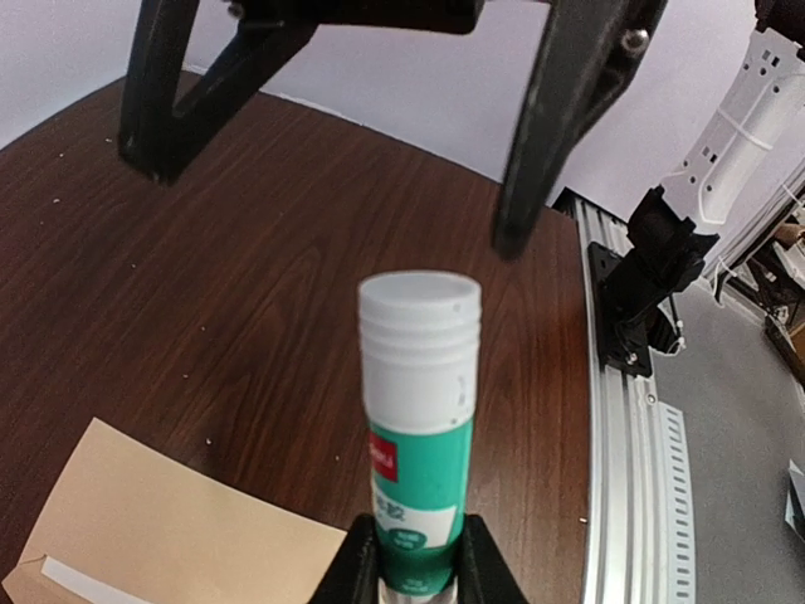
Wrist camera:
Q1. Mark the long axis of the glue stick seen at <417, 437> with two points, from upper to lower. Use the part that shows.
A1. <420, 272> and <414, 603>

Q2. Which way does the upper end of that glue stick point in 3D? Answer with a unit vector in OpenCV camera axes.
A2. x=0.00, y=-0.96, z=-0.29

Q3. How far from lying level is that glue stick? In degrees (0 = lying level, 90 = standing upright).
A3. 54°

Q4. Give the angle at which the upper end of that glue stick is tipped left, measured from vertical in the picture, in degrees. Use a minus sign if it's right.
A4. -1

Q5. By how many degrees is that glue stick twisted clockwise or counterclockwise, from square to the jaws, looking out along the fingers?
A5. Clockwise by 1°

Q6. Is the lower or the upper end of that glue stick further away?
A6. Lower

